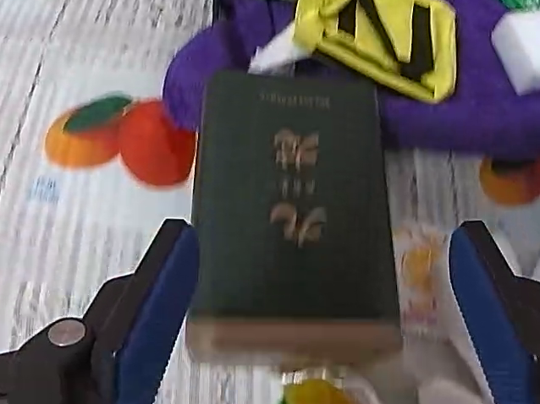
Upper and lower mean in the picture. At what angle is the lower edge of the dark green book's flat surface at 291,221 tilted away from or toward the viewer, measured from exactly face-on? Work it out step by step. Normal (right, down, forward): (0.11, -0.40, -0.91)
Result: 22 degrees toward.
